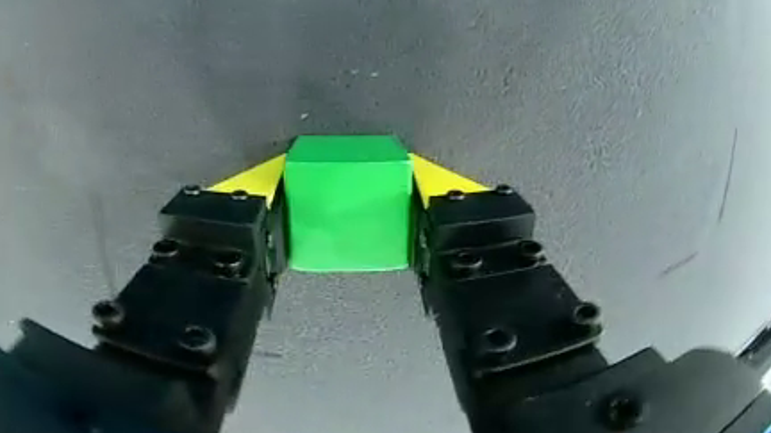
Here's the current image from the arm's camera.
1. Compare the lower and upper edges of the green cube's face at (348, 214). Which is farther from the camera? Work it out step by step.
Normal (right, down, forward): [0.11, 0.44, -0.89]
Result: The lower edge
